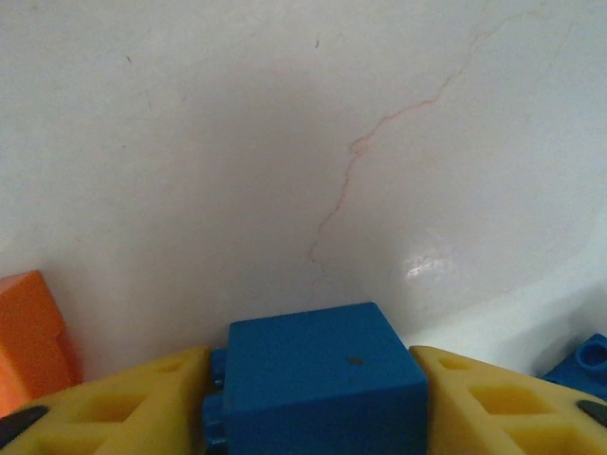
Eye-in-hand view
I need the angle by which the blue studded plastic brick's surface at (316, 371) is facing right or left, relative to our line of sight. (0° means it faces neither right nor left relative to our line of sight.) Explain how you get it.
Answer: Normal (right, down, forward): [-0.08, -0.95, -0.31]
Result: 6° left.
